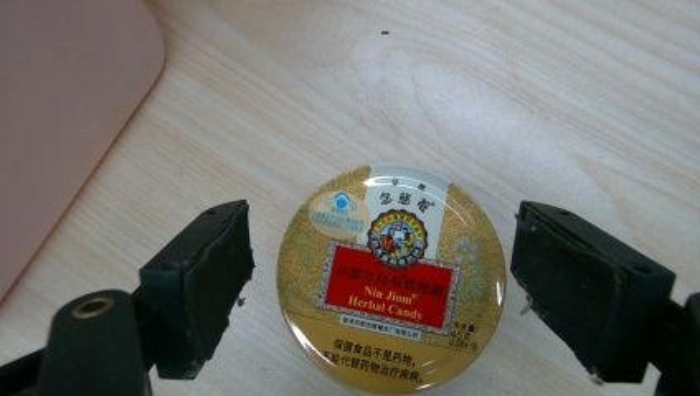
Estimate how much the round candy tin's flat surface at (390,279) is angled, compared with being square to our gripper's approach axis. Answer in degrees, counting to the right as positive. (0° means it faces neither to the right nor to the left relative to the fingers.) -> -5
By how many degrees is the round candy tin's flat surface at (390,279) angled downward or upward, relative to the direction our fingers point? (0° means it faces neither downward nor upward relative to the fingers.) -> upward by 23 deg
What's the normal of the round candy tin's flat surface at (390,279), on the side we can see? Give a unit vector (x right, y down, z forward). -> (-0.07, -0.09, -0.99)
